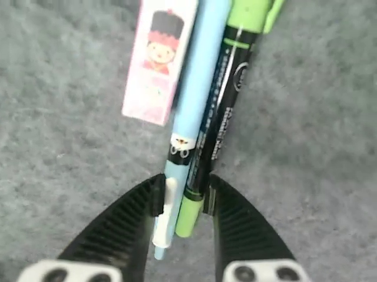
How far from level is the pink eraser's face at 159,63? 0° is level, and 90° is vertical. 1°
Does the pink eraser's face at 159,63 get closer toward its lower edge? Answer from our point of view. No
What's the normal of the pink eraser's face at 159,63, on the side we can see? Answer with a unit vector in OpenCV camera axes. (-0.02, 0.47, -0.88)
